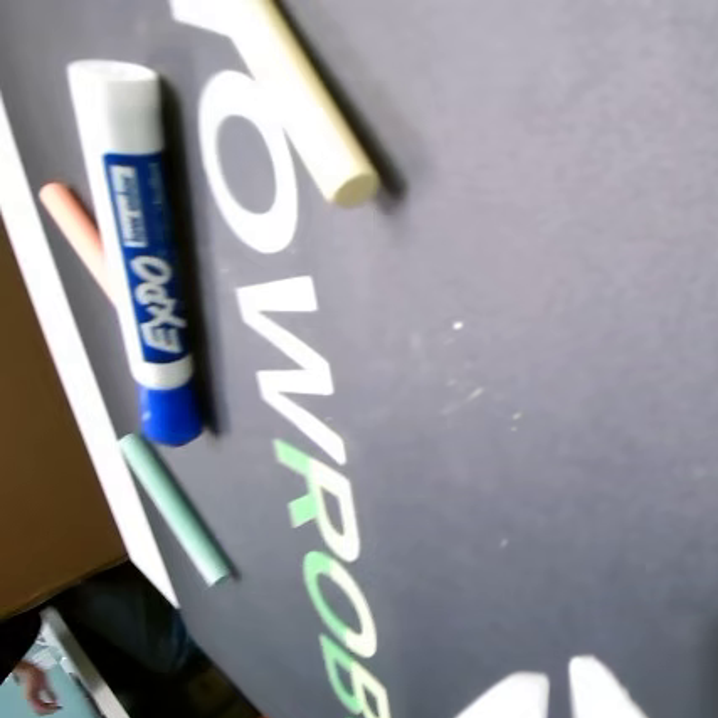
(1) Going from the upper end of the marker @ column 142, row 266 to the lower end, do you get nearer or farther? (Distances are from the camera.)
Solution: Farther.
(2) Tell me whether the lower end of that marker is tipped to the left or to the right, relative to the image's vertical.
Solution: To the right.
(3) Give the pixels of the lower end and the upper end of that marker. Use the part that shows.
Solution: column 174, row 445 and column 110, row 61
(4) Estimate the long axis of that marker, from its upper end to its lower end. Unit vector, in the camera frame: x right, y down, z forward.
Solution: x=-0.06, y=0.82, z=0.57
